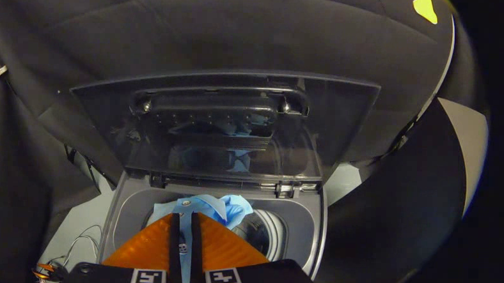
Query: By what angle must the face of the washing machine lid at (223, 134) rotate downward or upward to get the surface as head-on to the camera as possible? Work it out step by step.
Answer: Normal (right, down, forward): [-0.04, 0.76, -0.65]
Result: Turn it 48 degrees upward.
